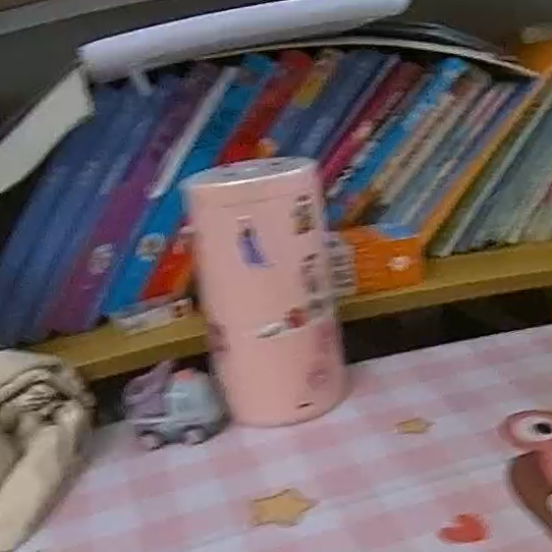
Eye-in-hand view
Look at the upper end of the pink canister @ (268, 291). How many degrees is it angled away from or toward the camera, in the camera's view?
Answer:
toward the camera by 18°
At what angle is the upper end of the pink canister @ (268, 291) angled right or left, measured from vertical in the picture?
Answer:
left by 8°
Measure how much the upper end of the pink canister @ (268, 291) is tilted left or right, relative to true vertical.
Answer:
0°
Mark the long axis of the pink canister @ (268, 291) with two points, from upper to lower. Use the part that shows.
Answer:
(249, 160) and (288, 423)
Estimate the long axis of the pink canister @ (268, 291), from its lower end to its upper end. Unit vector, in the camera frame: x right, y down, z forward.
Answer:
x=-0.14, y=-0.95, z=-0.27
